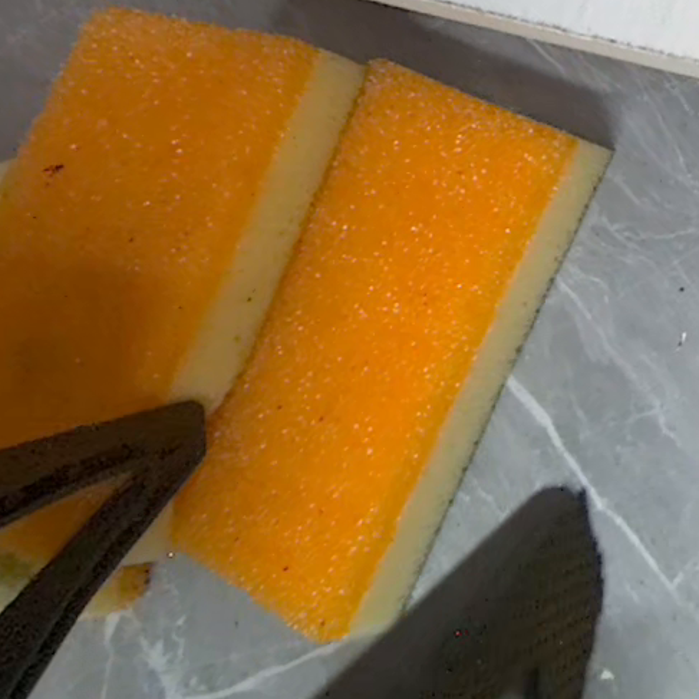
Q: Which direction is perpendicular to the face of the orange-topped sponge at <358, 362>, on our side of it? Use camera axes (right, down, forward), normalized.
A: [-0.65, -0.08, -0.75]
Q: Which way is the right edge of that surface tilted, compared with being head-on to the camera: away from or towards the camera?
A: towards
